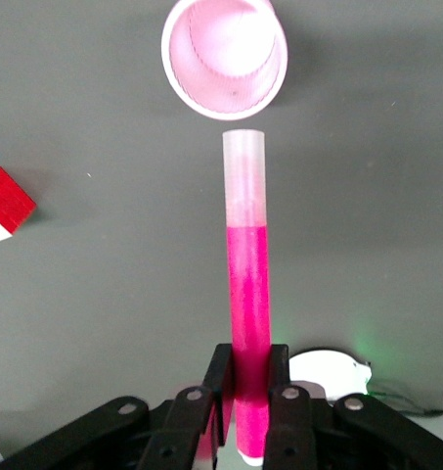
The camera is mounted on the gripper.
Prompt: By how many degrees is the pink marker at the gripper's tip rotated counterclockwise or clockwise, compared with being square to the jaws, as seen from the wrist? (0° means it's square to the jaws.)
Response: 0 degrees

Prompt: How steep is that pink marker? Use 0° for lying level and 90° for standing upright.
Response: 34 degrees

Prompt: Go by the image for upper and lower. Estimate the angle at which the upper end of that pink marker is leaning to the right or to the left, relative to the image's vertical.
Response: 1 degree to the left

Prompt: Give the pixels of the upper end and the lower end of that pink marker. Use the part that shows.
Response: (x=244, y=129) and (x=252, y=466)

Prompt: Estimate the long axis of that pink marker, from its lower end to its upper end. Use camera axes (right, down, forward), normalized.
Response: [-0.03, -1.00, -0.06]

